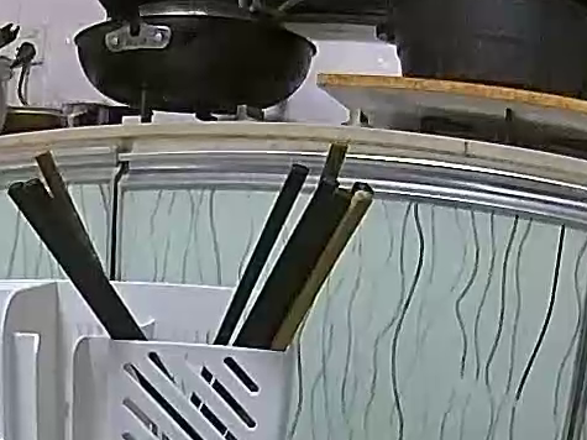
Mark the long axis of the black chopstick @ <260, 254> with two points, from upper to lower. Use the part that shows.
<302, 164> and <219, 344>
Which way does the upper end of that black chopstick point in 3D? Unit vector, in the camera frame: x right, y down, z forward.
x=0.38, y=-0.82, z=-0.44
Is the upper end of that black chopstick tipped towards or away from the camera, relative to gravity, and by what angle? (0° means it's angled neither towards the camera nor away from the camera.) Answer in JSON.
{"direction": "towards", "degrees": 29}
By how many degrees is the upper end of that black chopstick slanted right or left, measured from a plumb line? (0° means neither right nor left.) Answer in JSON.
{"direction": "right", "degrees": 18}
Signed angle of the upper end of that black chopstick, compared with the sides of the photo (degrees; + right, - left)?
25
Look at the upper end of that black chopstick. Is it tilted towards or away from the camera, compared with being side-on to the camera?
Towards
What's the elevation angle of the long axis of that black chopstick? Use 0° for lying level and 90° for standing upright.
58 degrees
